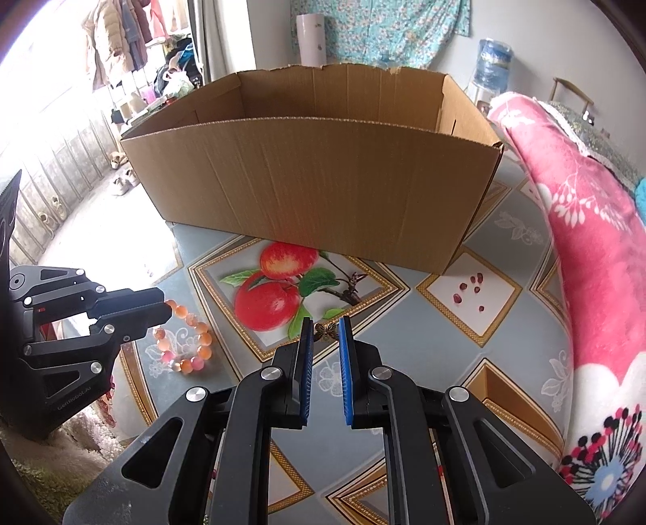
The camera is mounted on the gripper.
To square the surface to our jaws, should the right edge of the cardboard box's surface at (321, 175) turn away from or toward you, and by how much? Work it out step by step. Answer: Normal (right, down, forward): [-0.30, 0.81, -0.51]
Line between the fingertips: [1.00, 0.00, -0.02]
Result: Turn it away from me by 16°.
